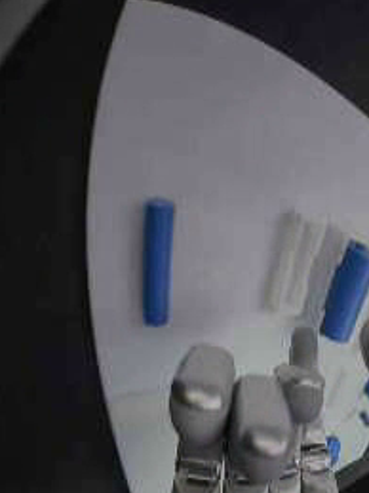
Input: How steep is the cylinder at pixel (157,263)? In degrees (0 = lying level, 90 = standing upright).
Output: 1 degree.
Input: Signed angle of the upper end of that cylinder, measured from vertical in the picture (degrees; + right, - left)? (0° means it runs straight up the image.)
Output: 0
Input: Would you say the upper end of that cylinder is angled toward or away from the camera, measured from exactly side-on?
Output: Toward.
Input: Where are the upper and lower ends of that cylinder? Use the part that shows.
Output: (159,198) and (159,326)
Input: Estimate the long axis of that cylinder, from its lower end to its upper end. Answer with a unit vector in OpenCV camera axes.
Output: x=0.04, y=-0.94, z=-0.33
